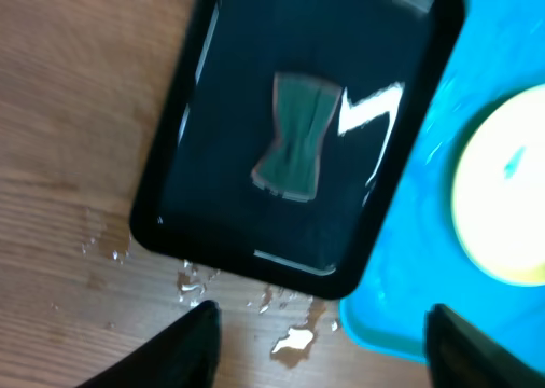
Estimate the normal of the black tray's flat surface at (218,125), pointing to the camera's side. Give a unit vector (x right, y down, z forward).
[0.00, 0.19, -0.98]
